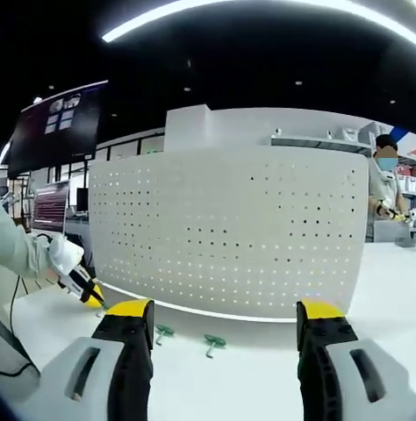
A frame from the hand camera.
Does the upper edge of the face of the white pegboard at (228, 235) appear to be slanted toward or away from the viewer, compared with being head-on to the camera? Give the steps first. Normal (right, down, forward): (-0.30, 0.07, -0.95)
Result: toward the viewer
